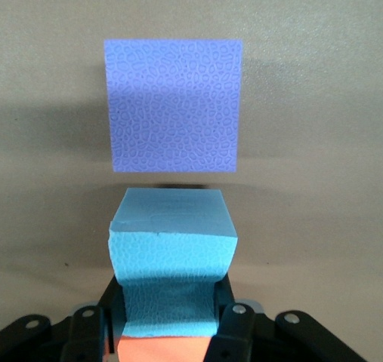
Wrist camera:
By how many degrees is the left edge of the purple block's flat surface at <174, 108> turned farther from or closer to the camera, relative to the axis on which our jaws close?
0 deg
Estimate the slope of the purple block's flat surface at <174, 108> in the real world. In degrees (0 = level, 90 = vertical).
3 deg
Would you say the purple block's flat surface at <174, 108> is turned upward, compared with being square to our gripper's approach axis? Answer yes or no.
no
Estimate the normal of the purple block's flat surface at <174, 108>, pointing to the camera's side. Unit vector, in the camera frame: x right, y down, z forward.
x=0.02, y=0.36, z=-0.93
